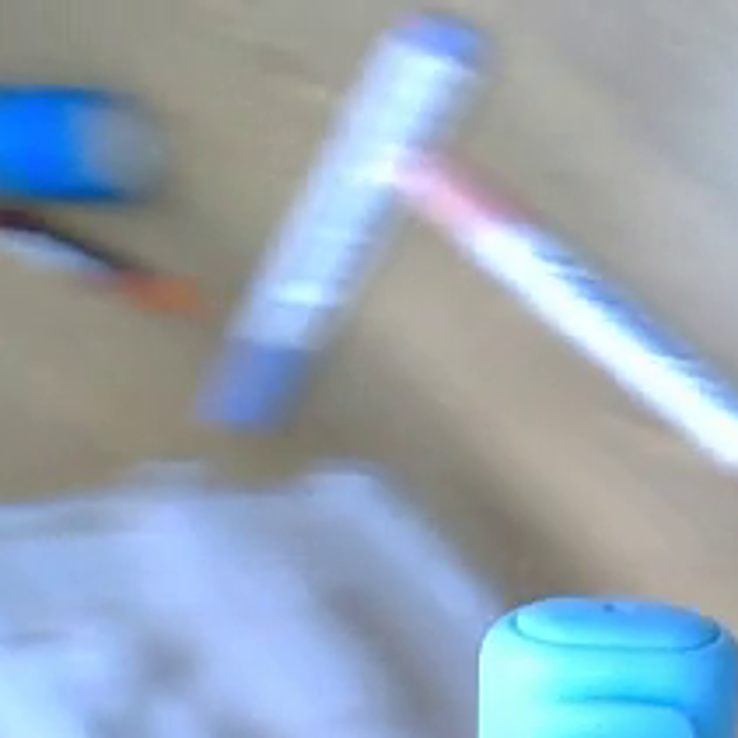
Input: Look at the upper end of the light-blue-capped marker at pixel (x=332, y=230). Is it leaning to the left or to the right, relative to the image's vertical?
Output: right
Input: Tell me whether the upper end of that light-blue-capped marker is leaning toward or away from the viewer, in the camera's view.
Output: toward
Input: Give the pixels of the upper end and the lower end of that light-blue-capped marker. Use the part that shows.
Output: (x=452, y=13) and (x=221, y=432)
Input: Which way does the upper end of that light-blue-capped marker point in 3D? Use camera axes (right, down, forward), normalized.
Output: (0.48, -0.75, -0.46)
